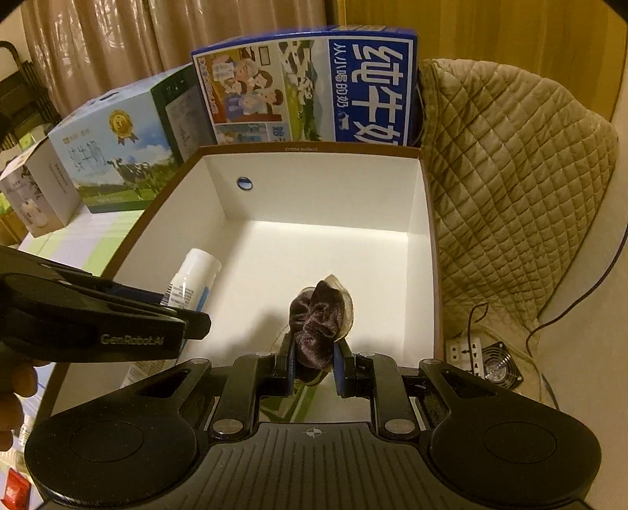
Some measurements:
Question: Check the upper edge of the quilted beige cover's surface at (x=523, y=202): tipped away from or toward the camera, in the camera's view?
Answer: Toward the camera

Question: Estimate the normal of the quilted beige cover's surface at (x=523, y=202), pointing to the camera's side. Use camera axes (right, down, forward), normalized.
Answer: (-0.11, 0.65, -0.75)

